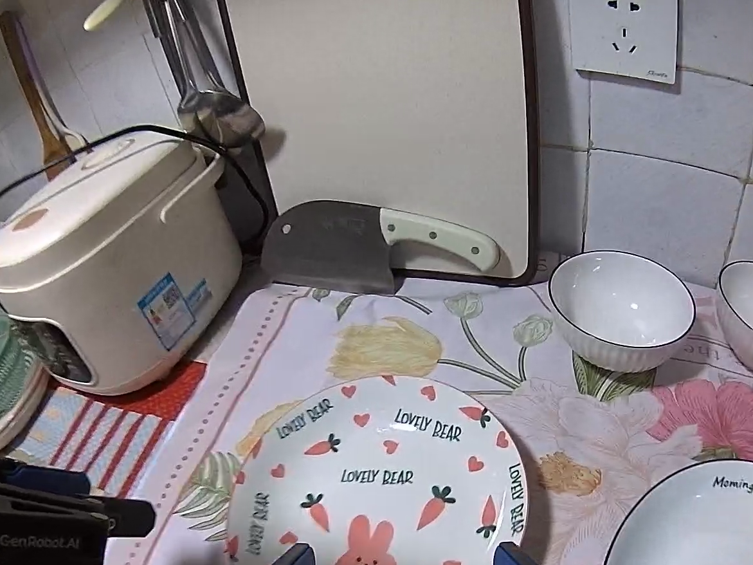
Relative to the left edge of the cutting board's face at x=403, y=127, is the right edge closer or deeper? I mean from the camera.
Closer.
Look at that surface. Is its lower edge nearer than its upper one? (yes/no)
No.
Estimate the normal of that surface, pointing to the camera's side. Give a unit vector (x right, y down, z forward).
(-0.40, 0.48, -0.78)
